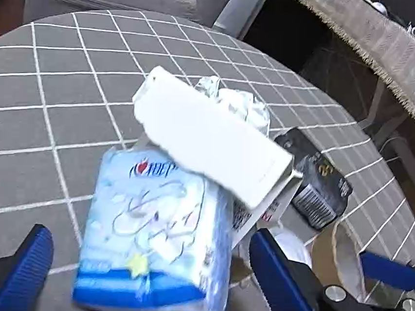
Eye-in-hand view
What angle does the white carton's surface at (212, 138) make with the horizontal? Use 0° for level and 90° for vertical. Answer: 53°
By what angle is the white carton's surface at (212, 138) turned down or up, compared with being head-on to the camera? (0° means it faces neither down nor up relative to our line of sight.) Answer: 20° up
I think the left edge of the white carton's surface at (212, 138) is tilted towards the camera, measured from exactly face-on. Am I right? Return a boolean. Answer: false
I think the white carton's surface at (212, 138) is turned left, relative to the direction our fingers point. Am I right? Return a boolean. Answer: true
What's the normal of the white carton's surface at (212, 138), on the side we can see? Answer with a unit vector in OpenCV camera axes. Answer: x=-0.30, y=-0.27, z=-0.91
